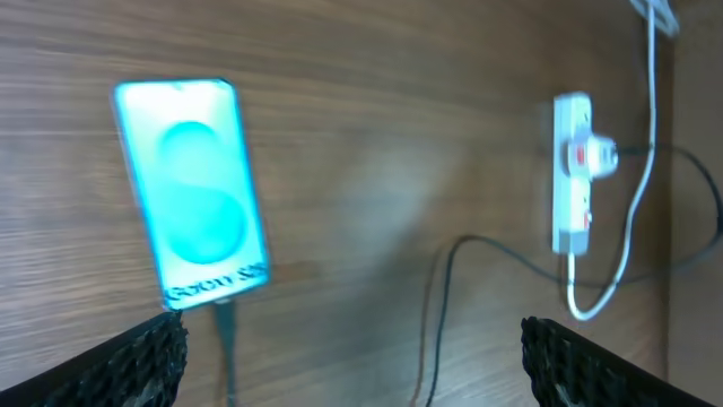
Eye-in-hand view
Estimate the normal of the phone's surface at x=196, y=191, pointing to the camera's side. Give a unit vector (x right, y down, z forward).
[0.52, 0.04, -0.85]
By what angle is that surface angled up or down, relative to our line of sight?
down by 1°
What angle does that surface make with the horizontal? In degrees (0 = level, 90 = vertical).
1°
